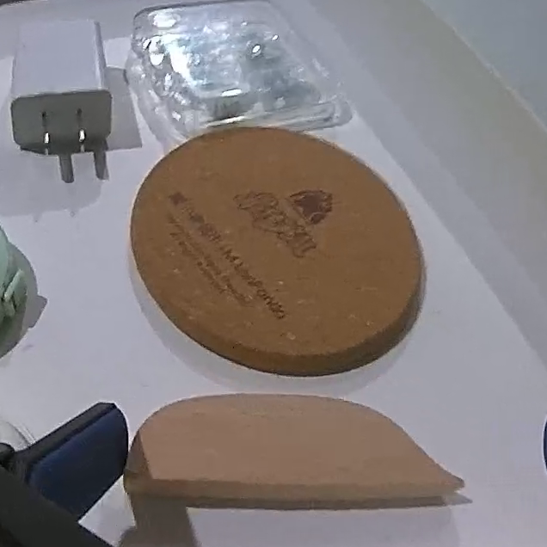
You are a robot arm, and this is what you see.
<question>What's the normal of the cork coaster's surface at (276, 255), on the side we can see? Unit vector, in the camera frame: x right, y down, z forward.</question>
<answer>x=0.20, y=-0.56, z=-0.80</answer>
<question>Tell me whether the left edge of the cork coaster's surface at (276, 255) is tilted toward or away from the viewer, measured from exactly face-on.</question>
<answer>Toward</answer>
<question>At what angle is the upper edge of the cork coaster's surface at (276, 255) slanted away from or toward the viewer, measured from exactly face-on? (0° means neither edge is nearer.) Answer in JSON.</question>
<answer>{"direction": "away", "degrees": 37}</answer>
